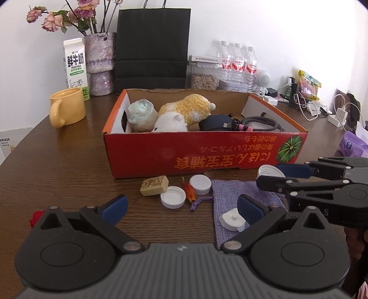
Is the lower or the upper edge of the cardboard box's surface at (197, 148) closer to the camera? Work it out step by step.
Normal (right, down, forward): [0.19, 0.59, -0.79]
Result: The upper edge.
